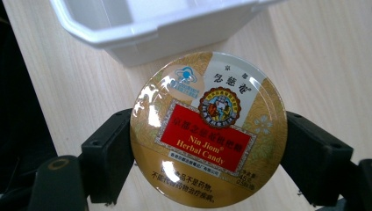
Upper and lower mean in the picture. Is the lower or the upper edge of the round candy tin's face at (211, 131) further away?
Lower
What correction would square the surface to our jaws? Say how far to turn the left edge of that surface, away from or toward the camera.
Turn it toward the camera by 2 deg
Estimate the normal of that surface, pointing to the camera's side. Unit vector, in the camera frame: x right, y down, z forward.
(-0.03, 0.08, -1.00)
